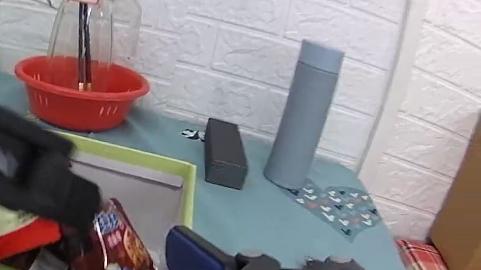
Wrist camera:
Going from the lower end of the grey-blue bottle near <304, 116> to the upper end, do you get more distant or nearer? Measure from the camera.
nearer
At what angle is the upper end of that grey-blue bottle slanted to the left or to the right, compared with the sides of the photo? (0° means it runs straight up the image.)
right by 16 degrees
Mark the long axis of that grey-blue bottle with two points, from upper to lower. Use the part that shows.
<322, 44> and <281, 187>
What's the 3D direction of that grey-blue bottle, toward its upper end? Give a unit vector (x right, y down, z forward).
(0.26, -0.92, -0.30)
